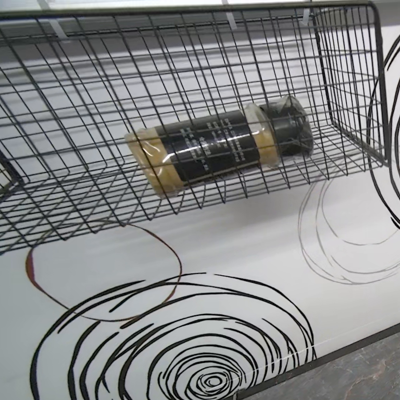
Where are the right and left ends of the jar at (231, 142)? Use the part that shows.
(309, 121) and (139, 167)
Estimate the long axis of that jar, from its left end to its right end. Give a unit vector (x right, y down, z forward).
(0.92, -0.39, -0.02)
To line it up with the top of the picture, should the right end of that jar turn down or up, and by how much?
turn it 15° down
